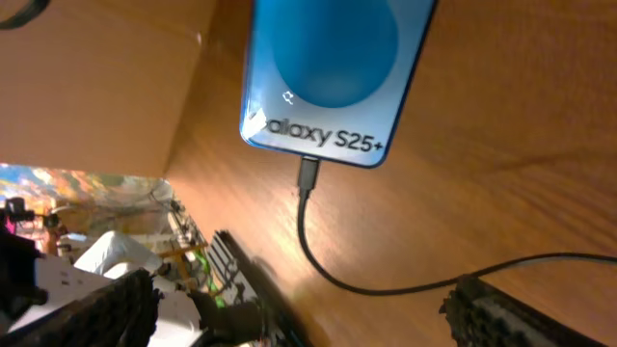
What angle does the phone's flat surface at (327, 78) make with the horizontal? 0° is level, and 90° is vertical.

47 deg

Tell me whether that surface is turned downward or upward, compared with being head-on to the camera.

down

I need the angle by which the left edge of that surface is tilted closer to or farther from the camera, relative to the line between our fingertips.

farther by 7 deg

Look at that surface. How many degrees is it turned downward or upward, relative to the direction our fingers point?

down by 2 deg

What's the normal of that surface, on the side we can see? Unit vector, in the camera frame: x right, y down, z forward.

x=-0.12, y=0.45, z=-0.89

